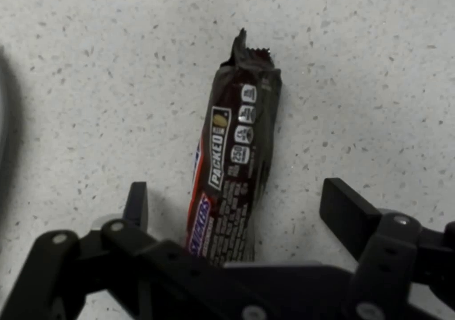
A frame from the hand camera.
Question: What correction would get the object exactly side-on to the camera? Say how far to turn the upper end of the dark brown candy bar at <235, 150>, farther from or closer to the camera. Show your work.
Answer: Ends: upper <259, 31>; lower <212, 264>
Axis, lower to upper (right, down, forward): [0.19, -0.97, -0.13]
Result: turn it farther from the camera by 6 deg

